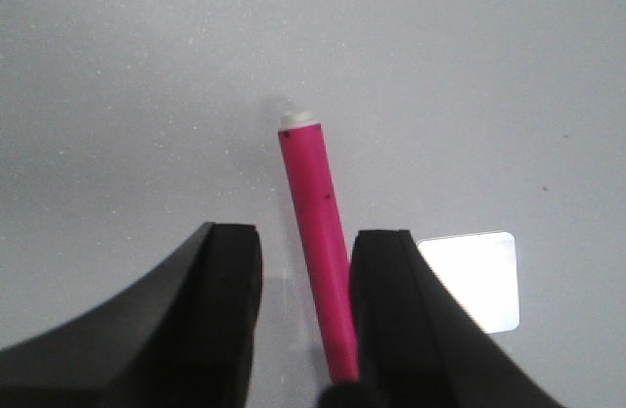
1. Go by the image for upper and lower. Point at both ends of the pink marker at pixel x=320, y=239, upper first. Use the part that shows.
x=298, y=112 and x=345, y=381
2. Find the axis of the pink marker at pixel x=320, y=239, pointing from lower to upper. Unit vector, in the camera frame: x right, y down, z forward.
x=-0.17, y=-0.97, z=-0.20
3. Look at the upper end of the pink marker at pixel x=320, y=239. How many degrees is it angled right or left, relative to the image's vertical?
10° left.
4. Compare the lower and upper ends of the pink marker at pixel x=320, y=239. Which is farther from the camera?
The lower end.
